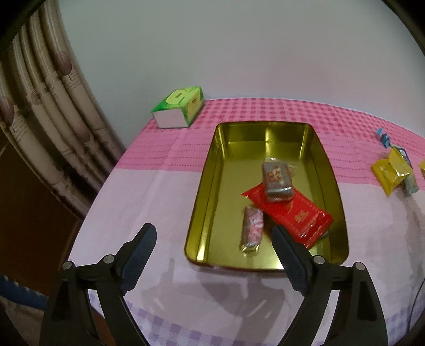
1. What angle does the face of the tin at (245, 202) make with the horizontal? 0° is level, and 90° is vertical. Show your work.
Normal (right, down, forward): x=-0.18, y=-0.64, z=-0.75
Up: x=-0.19, y=-0.65, z=-0.74
Result: 1 degree.
